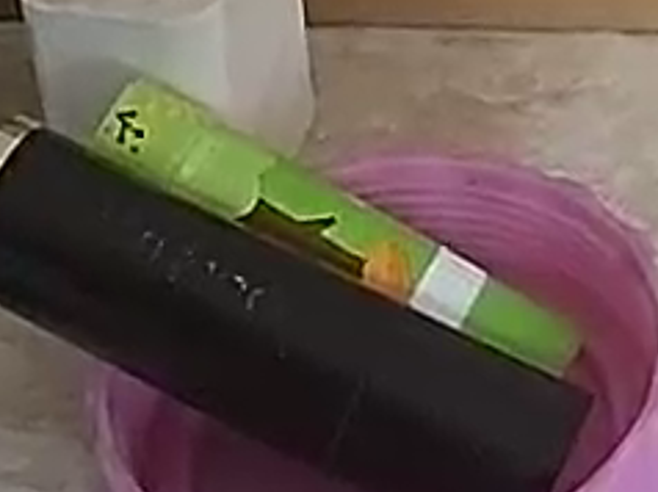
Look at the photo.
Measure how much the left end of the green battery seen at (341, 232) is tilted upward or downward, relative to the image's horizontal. upward by 28°
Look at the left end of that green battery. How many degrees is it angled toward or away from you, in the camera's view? away from me by 5°
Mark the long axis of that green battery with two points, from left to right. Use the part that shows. (106, 107) and (577, 354)
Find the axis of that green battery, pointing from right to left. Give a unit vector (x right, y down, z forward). x=-0.88, y=-0.46, z=0.09
